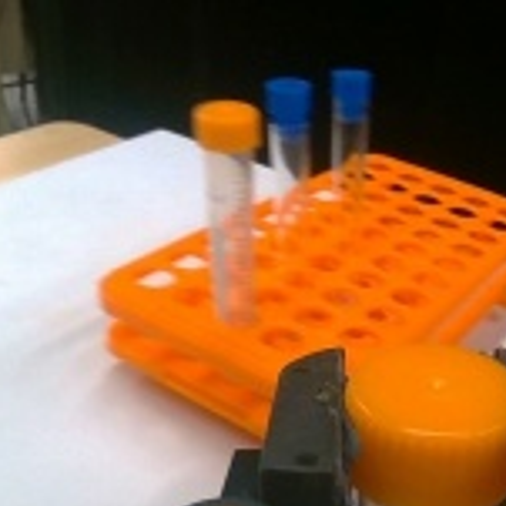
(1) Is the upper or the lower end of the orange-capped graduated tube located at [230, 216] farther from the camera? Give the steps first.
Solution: Ends: lower [235, 323]; upper [225, 102]
Axis, upper to lower (right, down, forward): (0.01, 0.88, 0.48)
Result: The lower end
